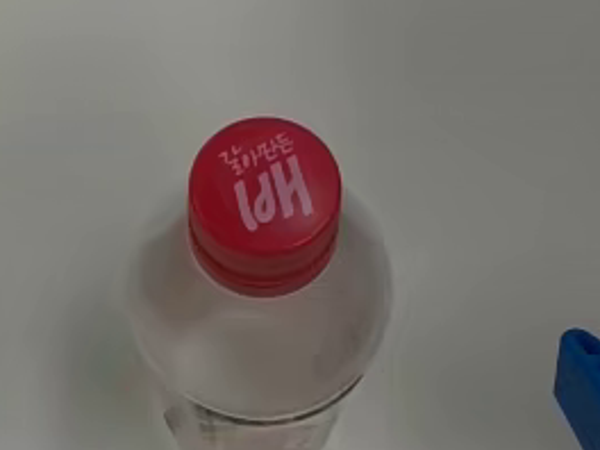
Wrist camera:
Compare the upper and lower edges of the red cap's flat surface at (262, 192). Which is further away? the upper edge
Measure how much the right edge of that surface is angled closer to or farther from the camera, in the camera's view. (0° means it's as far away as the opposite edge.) 1° farther from the camera
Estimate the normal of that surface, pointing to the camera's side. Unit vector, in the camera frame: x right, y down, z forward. (0.06, -0.34, -0.94)
